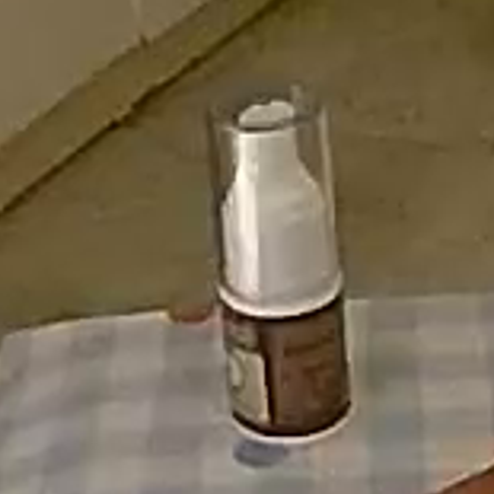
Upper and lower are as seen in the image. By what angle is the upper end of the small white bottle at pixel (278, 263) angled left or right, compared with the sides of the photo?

left by 4°

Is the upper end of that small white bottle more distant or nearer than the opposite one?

nearer

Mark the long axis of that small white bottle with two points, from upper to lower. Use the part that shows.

(265, 89) and (291, 438)

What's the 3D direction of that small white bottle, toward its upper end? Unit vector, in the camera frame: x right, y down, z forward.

x=-0.08, y=-0.94, z=-0.32

